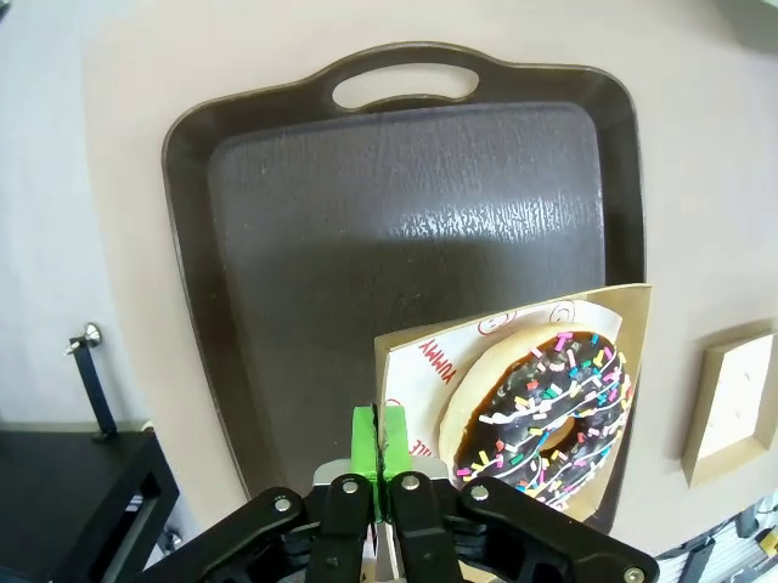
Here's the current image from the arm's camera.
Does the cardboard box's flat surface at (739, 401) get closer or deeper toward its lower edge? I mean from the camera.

Deeper.

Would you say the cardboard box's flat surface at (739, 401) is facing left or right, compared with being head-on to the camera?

Right.

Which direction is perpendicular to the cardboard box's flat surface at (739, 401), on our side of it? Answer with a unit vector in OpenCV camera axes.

x=0.07, y=0.24, z=-0.97

